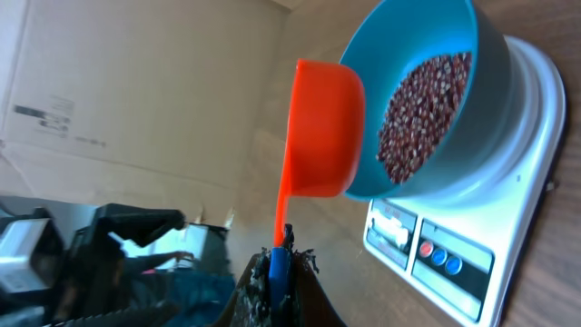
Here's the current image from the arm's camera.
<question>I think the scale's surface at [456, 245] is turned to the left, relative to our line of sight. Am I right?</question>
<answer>yes</answer>
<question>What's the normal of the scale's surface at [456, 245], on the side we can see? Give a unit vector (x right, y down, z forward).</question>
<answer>(-0.92, -0.13, -0.36)</answer>
